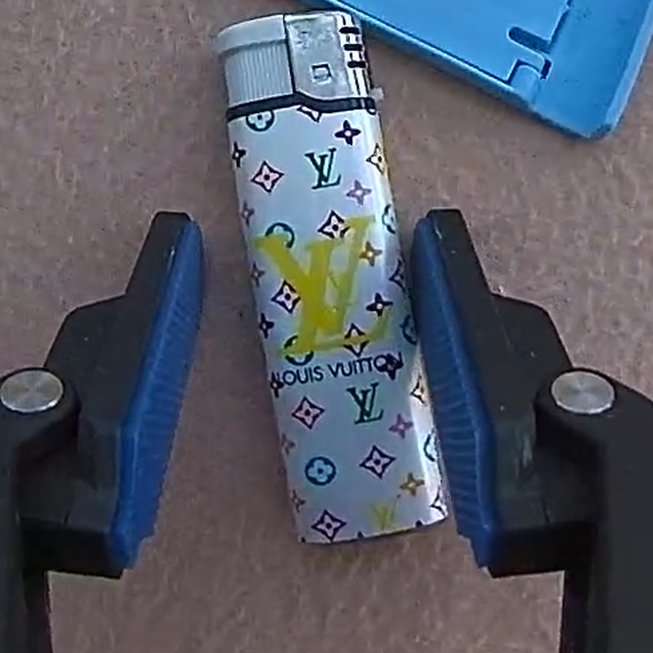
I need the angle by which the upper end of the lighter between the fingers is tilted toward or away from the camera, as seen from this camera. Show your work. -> Ends: upper <288, 12>; lower <370, 537>
Axis, lower to upper (right, down, forward): (-0.15, -0.98, -0.09)
Result: 2 degrees toward
